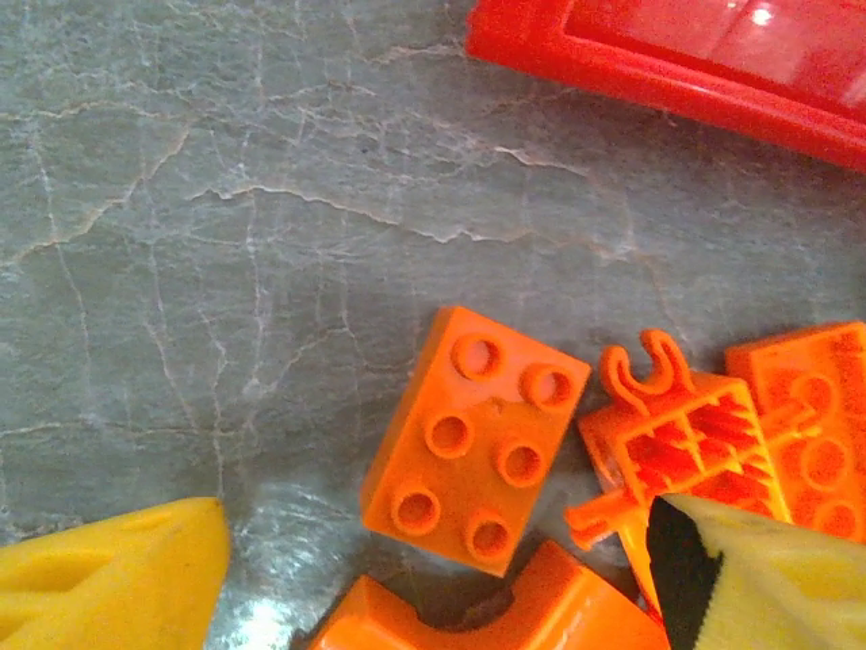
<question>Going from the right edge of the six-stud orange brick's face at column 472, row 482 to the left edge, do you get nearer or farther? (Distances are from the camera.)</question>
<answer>nearer</answer>
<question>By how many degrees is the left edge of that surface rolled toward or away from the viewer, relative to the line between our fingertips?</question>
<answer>toward by 10 degrees</answer>
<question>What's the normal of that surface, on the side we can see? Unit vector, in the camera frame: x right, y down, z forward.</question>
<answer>x=0.15, y=0.01, z=-0.99</answer>
